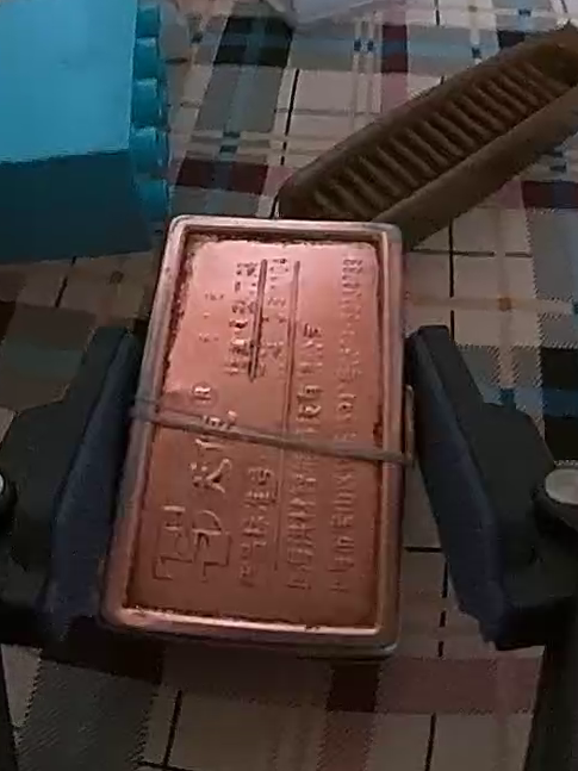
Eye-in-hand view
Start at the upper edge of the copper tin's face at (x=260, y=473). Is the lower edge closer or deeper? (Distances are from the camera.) closer
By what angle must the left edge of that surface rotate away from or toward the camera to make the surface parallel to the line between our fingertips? turn it toward the camera by 4 deg
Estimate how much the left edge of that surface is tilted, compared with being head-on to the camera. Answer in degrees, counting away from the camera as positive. 4
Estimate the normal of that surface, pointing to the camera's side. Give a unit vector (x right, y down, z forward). x=-0.03, y=-0.35, z=-0.93
